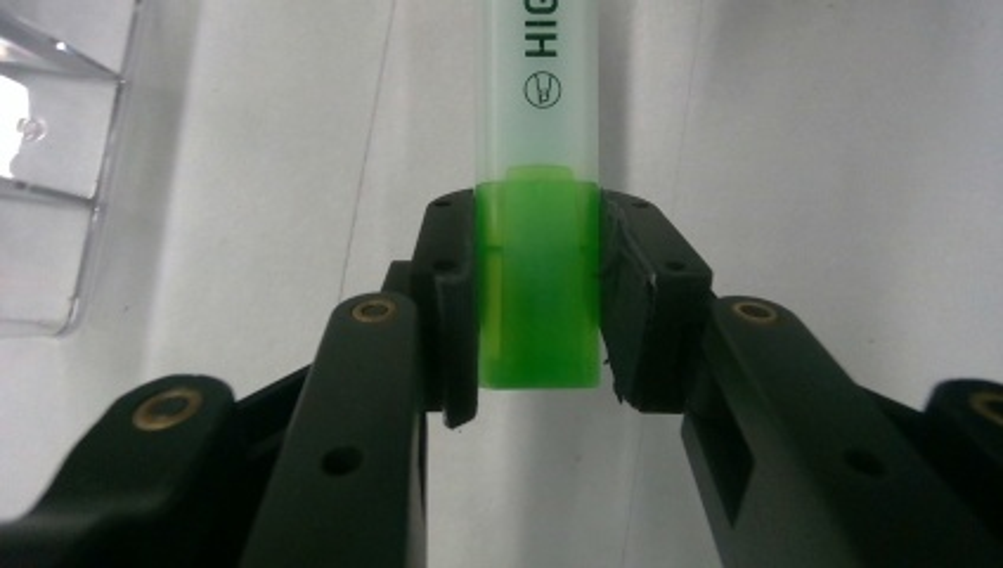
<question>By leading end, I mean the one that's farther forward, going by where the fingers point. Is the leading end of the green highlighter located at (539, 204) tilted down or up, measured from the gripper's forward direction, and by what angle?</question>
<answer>Up by 73°.</answer>
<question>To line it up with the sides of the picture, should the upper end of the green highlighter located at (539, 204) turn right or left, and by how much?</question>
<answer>Turn it left by 2°.</answer>
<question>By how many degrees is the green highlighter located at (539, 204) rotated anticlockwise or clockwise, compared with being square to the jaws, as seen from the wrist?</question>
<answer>Clockwise by 2°.</answer>
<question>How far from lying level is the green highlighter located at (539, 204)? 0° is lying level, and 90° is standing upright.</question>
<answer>4°.</answer>
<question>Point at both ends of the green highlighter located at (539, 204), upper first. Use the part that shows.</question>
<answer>(545, 0) and (533, 388)</answer>
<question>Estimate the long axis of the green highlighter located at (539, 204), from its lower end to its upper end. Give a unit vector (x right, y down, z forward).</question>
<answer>x=0.03, y=-1.00, z=-0.02</answer>
